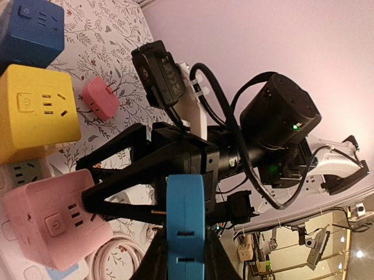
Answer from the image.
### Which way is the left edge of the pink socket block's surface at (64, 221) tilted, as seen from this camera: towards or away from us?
Towards

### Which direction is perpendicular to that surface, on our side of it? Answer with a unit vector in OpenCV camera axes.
x=0.89, y=-0.33, z=-0.33

